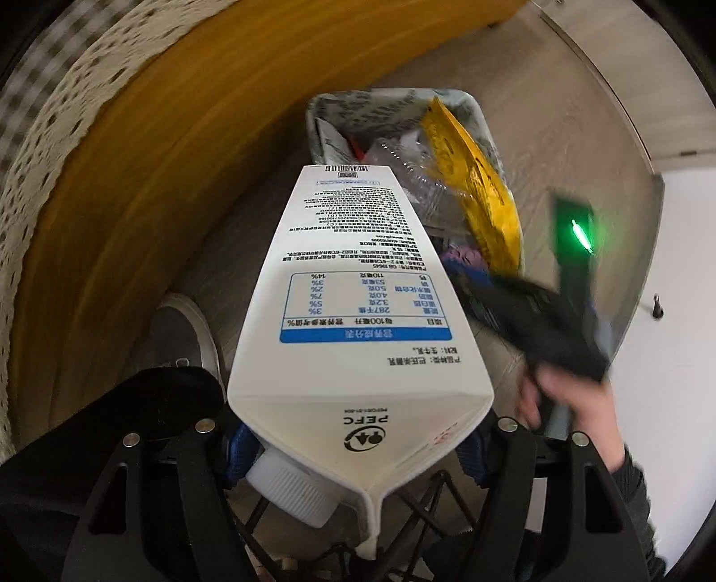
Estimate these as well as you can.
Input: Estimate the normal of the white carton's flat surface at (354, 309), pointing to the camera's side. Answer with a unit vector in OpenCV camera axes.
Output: x=0.05, y=-0.72, z=-0.69
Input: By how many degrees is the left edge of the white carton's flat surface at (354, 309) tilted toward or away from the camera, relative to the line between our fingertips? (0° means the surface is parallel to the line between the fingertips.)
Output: Toward by 2°.
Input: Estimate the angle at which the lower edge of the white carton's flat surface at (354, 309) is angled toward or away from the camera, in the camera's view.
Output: Toward by 42°.
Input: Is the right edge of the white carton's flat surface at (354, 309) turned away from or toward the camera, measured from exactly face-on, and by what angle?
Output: Away by 3°.
